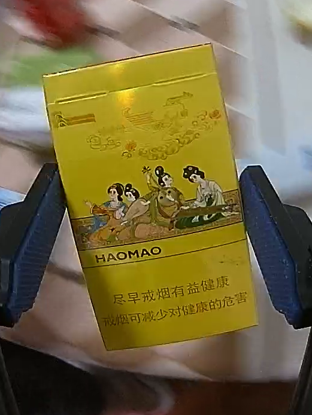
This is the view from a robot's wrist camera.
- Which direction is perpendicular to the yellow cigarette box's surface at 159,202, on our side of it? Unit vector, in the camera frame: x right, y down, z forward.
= [0.00, 0.22, -0.97]
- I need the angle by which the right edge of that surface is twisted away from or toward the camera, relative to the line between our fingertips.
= toward by 1 degree
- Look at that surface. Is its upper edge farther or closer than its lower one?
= closer
